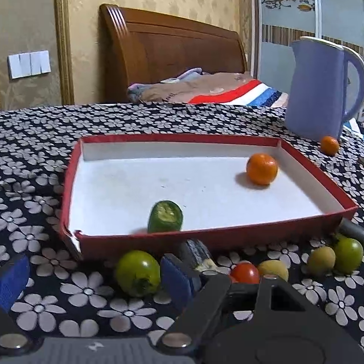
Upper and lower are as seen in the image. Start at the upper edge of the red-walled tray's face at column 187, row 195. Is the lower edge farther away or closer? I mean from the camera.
closer
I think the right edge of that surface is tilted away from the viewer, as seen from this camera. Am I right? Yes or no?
yes
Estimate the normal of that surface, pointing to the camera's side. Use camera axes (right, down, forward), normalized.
[0.13, -0.85, -0.51]
